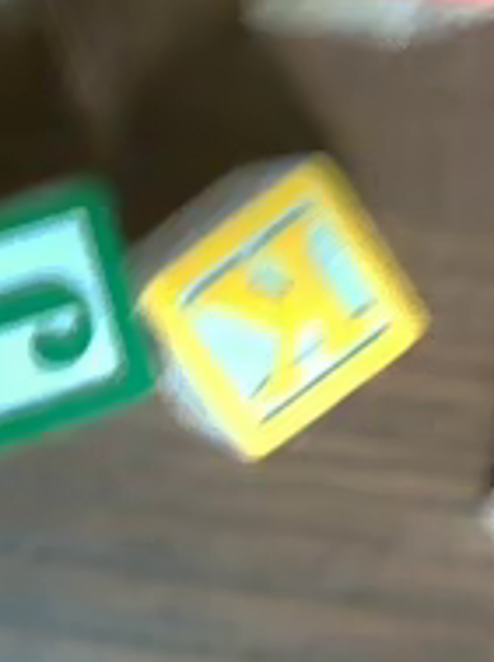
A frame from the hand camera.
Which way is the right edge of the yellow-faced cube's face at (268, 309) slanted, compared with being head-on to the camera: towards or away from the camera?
away from the camera
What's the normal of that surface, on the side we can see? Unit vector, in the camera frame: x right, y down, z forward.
(0.34, 0.10, -0.94)
